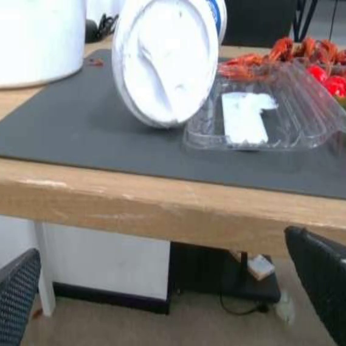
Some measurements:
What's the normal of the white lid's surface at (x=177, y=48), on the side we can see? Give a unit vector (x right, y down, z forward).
x=0.16, y=0.29, z=-0.94
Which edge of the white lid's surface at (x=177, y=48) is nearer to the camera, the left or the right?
left
